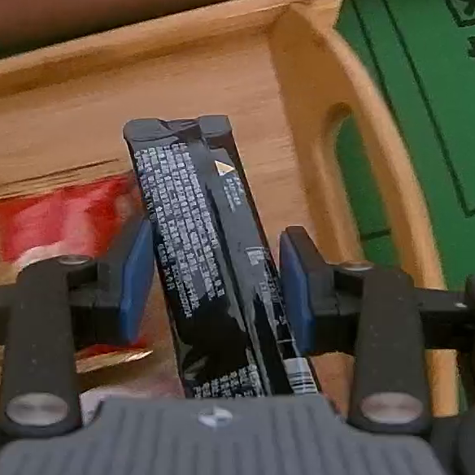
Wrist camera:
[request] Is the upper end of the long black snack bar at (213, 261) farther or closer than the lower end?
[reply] Farther
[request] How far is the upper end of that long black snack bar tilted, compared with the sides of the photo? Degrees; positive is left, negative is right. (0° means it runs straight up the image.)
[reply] 13
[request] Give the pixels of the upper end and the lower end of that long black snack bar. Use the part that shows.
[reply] (178, 108) and (250, 412)
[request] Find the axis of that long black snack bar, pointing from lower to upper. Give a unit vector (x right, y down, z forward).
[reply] [-0.22, -0.83, 0.51]
